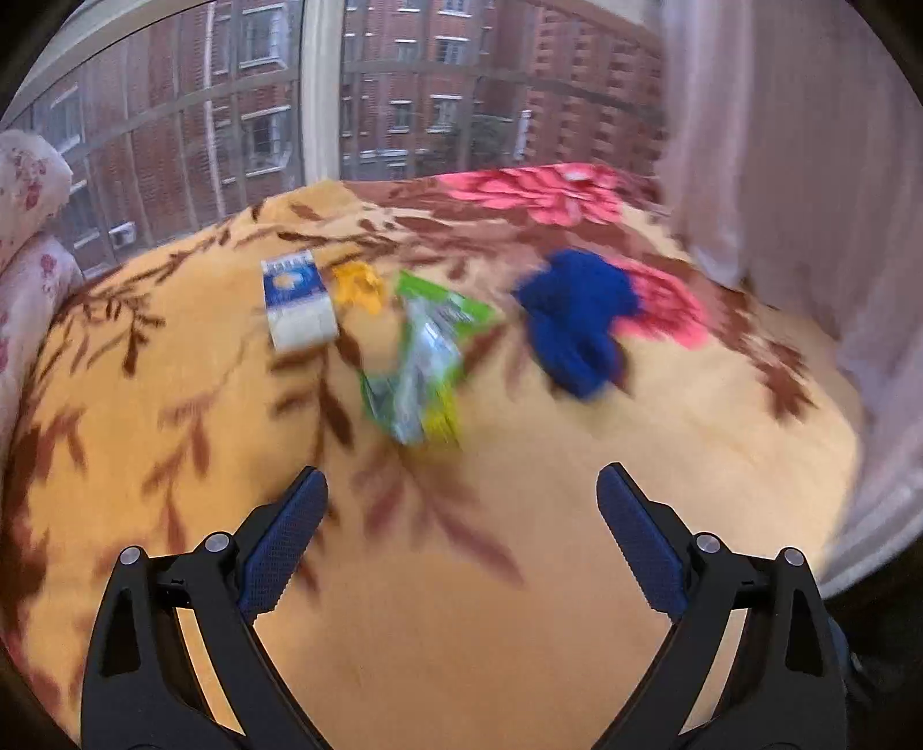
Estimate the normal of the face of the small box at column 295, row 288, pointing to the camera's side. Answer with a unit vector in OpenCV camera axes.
[0.09, -0.71, -0.70]
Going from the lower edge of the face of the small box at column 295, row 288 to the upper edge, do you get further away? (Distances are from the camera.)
yes
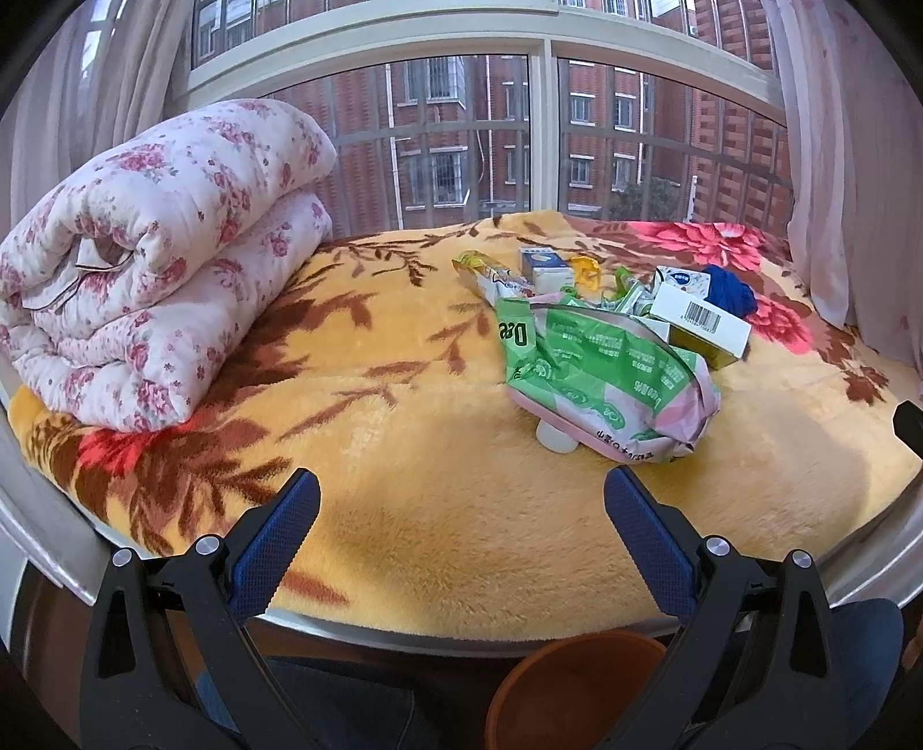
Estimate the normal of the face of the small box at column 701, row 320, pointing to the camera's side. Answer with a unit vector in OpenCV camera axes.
[-0.54, -0.07, -0.84]
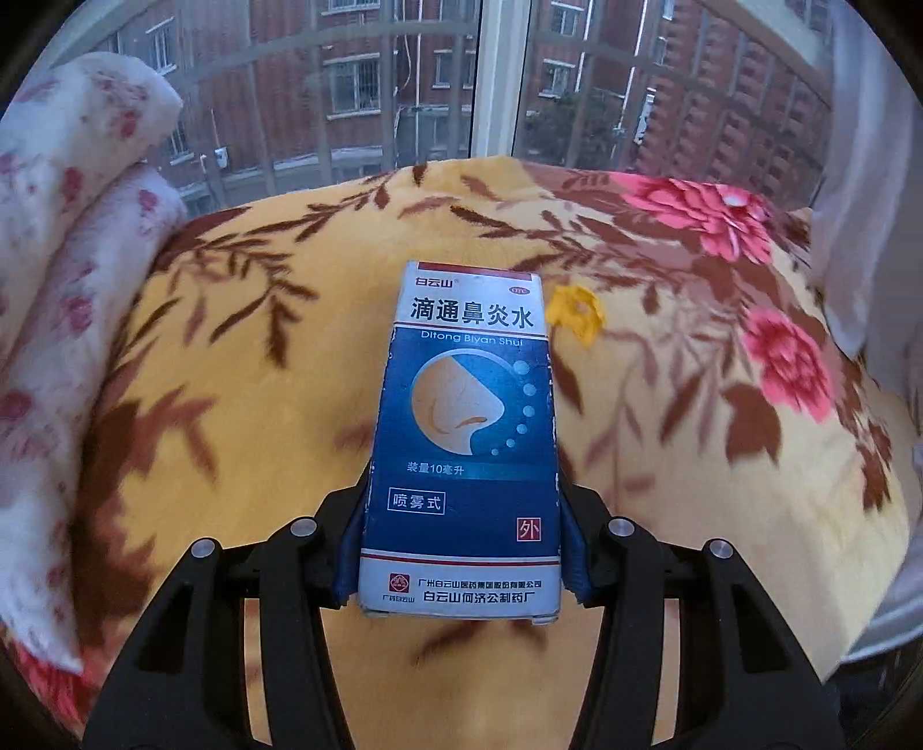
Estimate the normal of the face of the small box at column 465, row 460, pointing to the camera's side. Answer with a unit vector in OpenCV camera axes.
[0.10, -0.49, -0.86]
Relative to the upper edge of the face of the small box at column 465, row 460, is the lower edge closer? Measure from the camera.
yes
